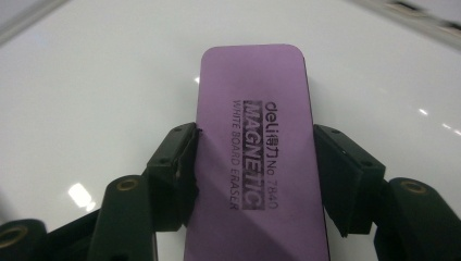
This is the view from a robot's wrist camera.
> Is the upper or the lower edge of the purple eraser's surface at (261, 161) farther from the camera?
upper
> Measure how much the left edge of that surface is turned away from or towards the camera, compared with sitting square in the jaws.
4° away
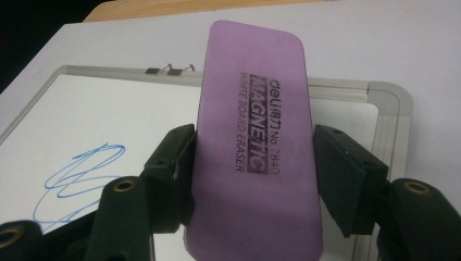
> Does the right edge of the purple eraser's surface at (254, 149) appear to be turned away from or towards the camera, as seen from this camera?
away
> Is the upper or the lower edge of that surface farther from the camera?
upper
